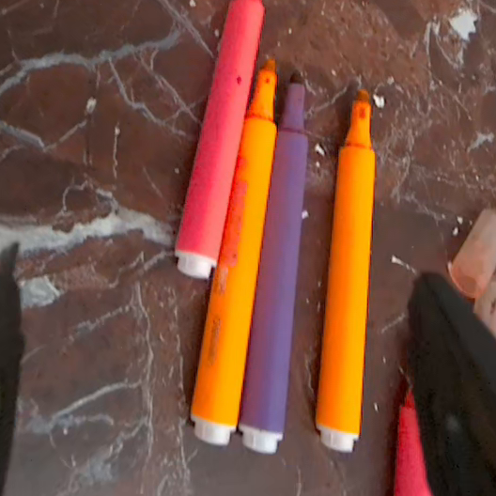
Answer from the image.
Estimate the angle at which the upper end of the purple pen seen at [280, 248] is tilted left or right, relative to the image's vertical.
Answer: 6 degrees right
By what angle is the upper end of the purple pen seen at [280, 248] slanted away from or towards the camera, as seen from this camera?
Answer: 6 degrees away
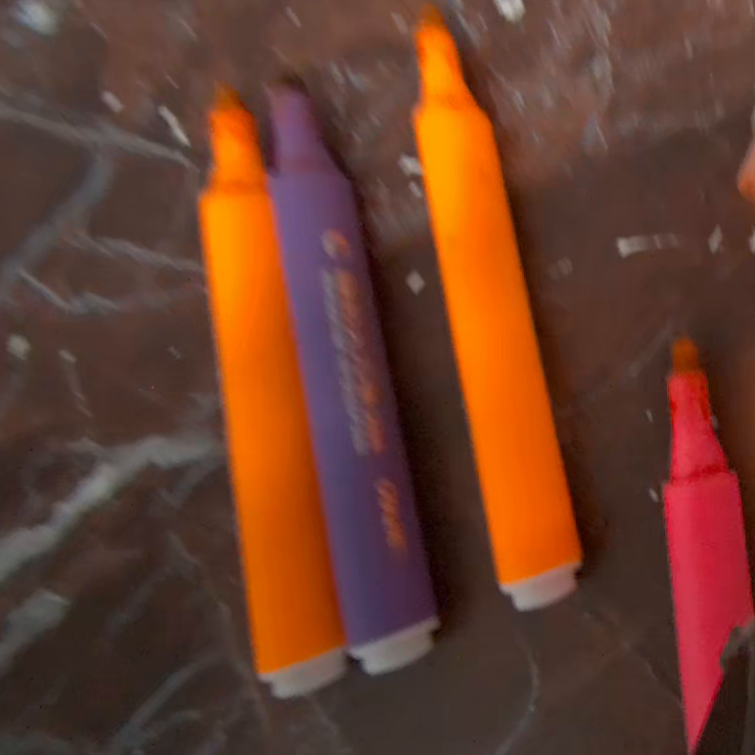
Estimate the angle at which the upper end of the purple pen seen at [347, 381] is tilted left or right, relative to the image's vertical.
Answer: 11 degrees left
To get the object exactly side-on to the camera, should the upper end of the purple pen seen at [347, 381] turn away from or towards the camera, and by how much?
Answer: turn it 14 degrees towards the camera
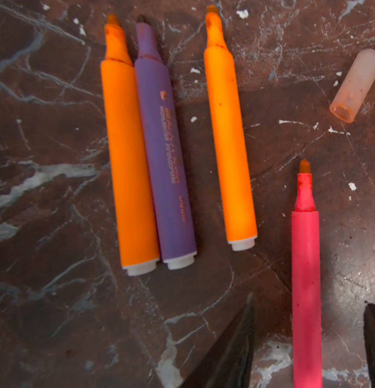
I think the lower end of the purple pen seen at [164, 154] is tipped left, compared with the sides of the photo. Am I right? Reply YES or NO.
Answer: NO
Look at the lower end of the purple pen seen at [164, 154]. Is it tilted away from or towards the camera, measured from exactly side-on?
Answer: towards
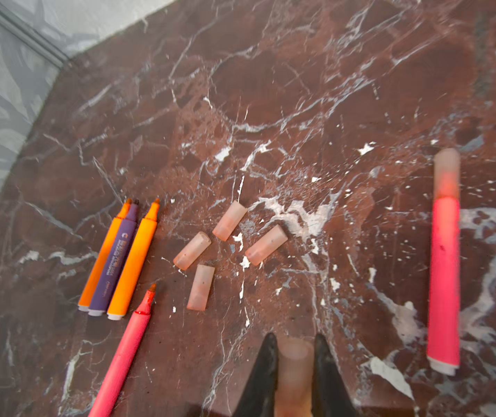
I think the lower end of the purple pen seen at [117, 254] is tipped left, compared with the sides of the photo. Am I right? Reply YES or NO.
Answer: YES
